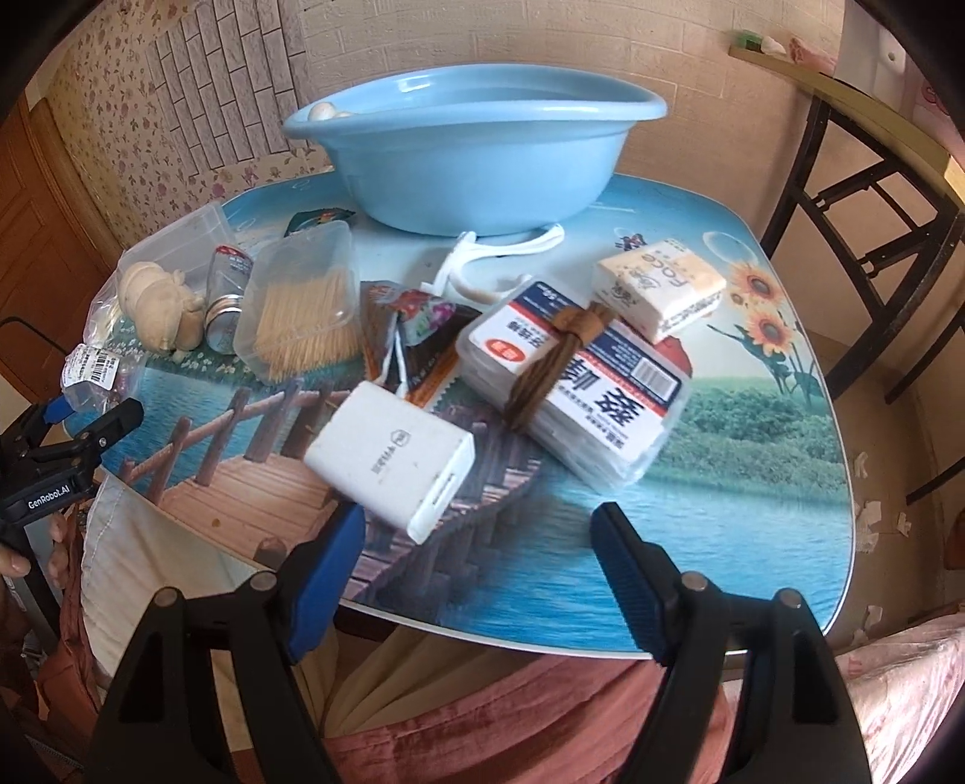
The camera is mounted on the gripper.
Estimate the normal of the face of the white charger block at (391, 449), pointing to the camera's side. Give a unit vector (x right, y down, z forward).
(-0.06, -0.52, -0.85)
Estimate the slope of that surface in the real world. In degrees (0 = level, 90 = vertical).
3 degrees
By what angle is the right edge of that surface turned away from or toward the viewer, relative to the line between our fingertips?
4 degrees toward
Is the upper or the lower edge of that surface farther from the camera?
Upper
